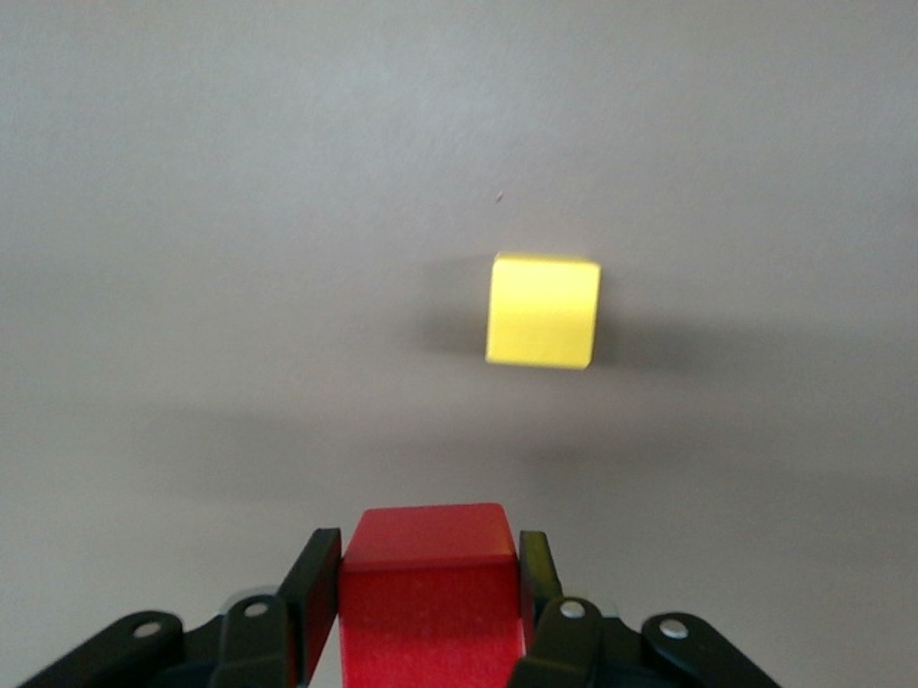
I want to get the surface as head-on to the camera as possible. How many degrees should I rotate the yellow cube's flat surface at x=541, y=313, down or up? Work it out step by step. Normal (right, down, forward): (-0.06, 0.23, -0.97)
Result: turn it up by 10°
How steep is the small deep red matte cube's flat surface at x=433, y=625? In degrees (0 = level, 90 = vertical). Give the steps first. Normal (right, down, forward): (0.03, -0.02, -1.00)
Up: (-0.06, 0.23, -0.97)
Result: 15°
